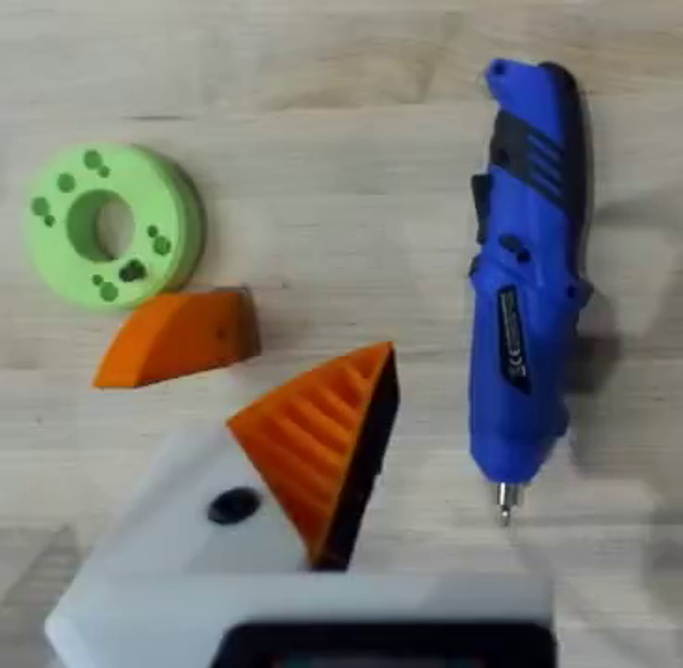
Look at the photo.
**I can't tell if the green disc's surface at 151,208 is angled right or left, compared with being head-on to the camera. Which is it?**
Left.

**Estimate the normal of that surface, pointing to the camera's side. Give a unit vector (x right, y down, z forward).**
(-0.36, 0.08, -0.93)

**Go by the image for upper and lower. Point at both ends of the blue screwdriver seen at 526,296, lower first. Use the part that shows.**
505,524 and 548,63

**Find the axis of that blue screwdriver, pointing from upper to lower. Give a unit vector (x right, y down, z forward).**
(-0.08, 0.99, 0.06)

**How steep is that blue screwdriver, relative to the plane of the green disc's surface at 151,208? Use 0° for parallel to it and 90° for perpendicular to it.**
3°.

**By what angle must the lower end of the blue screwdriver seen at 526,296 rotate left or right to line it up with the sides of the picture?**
Turn it right by 5°.

